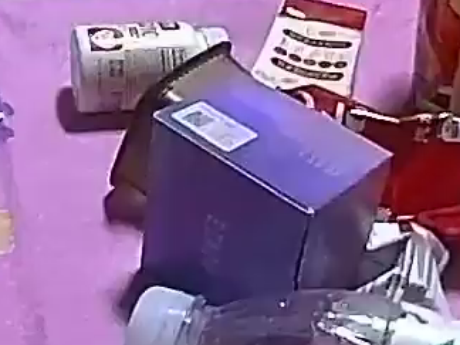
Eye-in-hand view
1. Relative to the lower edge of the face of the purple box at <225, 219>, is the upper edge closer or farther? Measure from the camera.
closer
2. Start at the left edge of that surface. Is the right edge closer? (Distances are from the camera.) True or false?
true
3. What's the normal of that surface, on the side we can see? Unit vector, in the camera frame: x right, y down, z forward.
x=-0.65, y=0.37, z=-0.67
